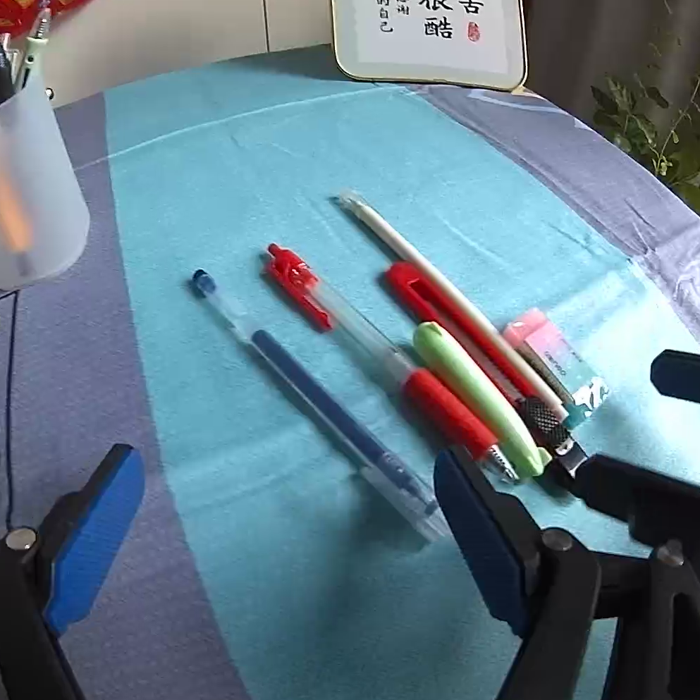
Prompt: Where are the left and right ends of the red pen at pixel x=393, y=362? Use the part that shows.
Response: x=264, y=251 and x=518, y=477

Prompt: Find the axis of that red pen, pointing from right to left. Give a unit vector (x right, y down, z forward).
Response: [-0.64, -0.60, 0.48]

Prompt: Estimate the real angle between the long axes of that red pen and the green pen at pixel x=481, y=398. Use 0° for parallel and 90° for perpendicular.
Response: 9°

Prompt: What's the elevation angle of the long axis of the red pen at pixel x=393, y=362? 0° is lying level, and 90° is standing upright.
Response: 5°

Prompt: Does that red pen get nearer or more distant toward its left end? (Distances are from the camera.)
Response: More distant

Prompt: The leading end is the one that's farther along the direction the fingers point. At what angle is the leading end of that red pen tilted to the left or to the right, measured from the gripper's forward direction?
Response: Left by 39°

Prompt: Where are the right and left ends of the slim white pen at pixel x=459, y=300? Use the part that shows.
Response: x=566, y=416 and x=341, y=192

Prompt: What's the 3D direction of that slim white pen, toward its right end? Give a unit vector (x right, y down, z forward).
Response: [0.52, 0.69, -0.51]

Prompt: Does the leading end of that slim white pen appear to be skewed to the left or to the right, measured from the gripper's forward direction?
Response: Left

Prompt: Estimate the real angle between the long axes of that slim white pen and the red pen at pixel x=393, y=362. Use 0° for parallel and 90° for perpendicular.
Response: 9°

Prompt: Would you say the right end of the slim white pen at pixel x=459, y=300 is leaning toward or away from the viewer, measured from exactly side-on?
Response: Toward

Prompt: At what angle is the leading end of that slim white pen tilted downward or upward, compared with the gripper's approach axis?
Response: Up by 33°

